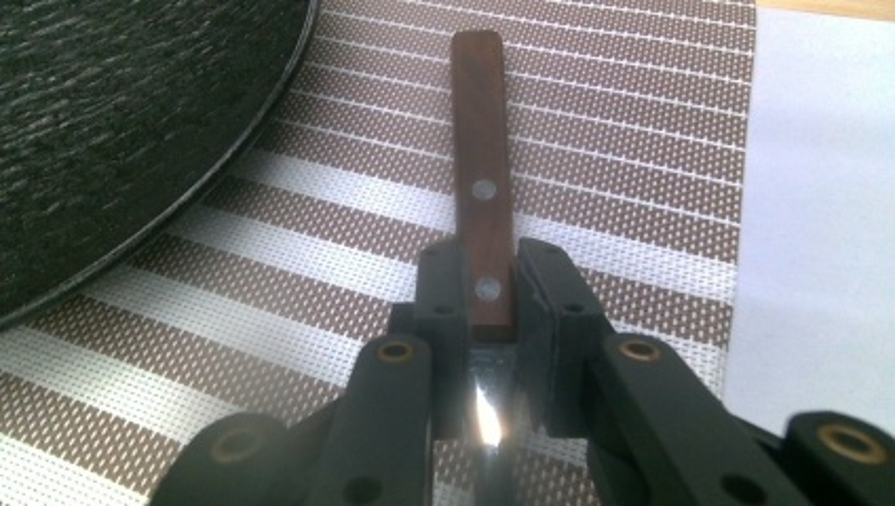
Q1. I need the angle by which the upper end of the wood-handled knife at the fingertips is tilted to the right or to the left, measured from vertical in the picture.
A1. To the left by 3°.

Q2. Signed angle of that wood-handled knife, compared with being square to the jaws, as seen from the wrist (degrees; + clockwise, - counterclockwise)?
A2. -1

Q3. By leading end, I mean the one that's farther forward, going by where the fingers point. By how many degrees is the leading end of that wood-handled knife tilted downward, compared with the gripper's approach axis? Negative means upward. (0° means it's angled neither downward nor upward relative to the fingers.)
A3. -48

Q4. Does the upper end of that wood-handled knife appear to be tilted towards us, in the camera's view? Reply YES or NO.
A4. NO

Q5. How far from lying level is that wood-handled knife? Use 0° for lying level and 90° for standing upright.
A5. 3°.

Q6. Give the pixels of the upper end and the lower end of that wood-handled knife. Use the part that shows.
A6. (x=475, y=30) and (x=491, y=328)

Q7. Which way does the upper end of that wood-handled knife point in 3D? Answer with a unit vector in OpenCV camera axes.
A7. (-0.01, -0.91, 0.40)

